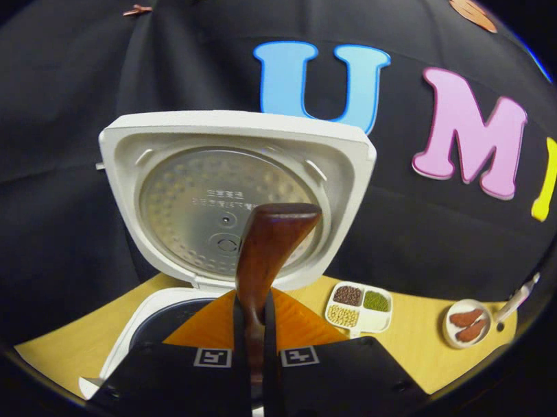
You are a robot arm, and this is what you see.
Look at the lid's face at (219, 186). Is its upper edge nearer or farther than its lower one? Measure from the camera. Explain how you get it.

Normal (right, down, forward): [0.04, 0.61, -0.79]
Result: Nearer.

